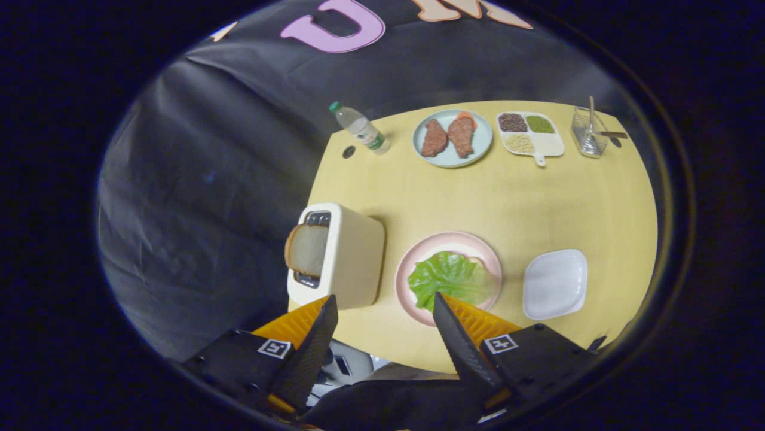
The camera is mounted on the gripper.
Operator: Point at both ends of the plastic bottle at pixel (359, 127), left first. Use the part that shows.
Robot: (331, 104) and (385, 151)
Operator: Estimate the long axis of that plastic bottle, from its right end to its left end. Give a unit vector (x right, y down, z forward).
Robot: x=-0.57, y=-0.38, z=-0.72
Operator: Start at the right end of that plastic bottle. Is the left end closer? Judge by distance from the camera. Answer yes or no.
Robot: yes
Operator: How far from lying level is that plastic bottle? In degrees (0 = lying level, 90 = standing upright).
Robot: 81 degrees
